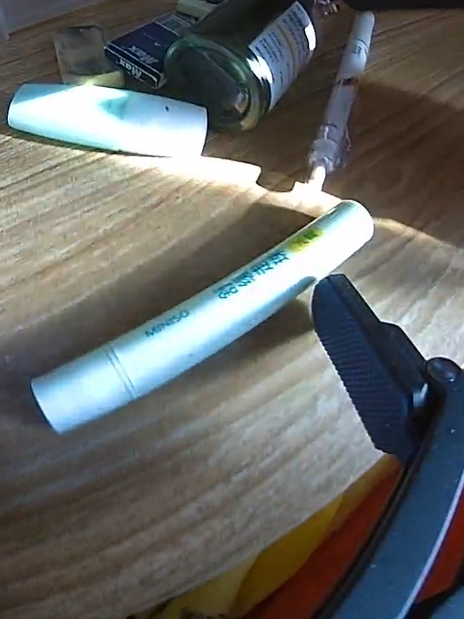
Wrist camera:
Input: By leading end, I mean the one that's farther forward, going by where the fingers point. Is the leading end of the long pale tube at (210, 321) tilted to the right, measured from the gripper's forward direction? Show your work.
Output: Ends: right (366, 211); left (42, 412)
Axis, left to right (right, down, forward): (0.79, -0.51, 0.35)
Fingers: (-0.18, -0.57, 0.80)
Result: Yes.
